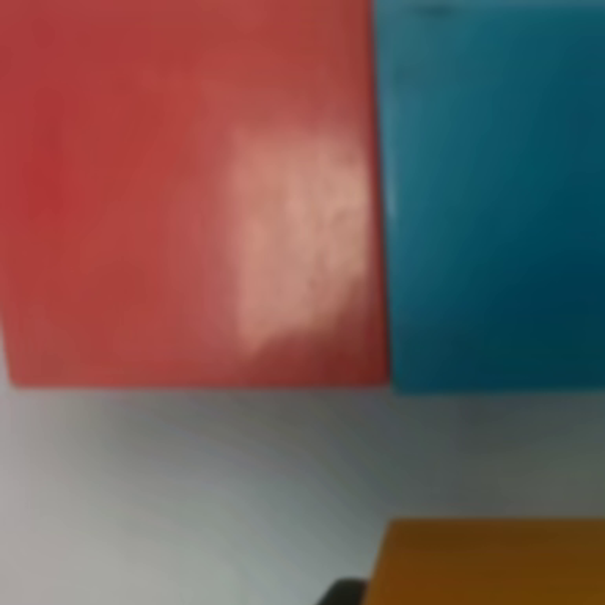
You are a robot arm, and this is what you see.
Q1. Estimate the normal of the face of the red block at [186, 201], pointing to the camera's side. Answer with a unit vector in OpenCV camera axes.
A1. [-0.16, 0.20, -0.97]

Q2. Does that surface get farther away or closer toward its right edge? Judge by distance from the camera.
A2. closer

